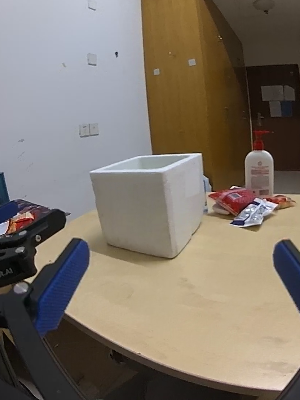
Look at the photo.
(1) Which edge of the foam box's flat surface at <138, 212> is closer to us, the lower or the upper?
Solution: Upper
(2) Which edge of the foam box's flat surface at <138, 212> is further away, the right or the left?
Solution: Left
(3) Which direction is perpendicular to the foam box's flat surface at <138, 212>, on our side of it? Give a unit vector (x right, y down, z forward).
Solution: x=-0.52, y=0.34, z=-0.78
